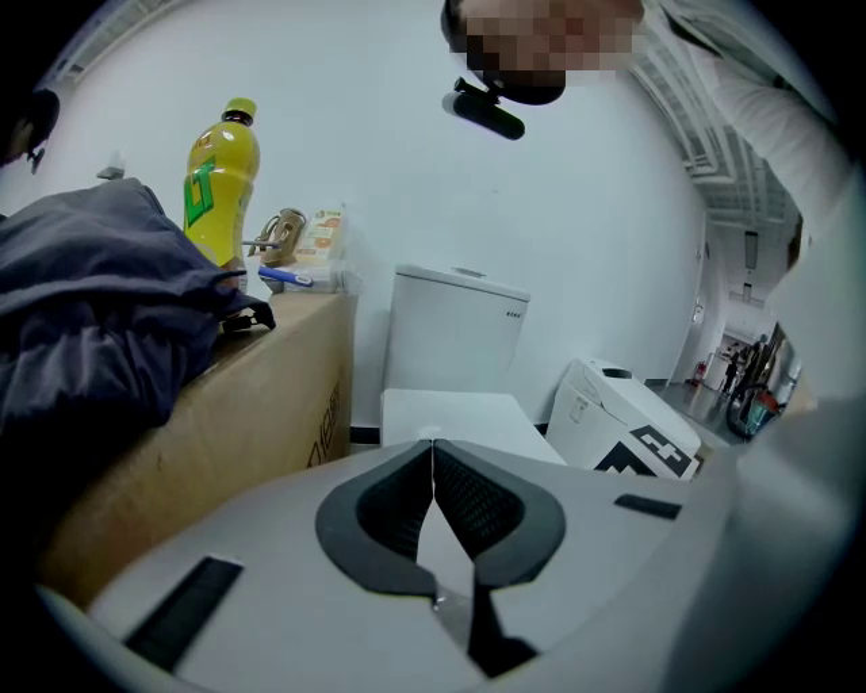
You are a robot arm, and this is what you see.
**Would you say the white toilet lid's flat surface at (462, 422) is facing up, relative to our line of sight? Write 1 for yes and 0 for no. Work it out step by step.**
Normal (right, down, forward): (0.22, -0.87, -0.43)
Result: 1

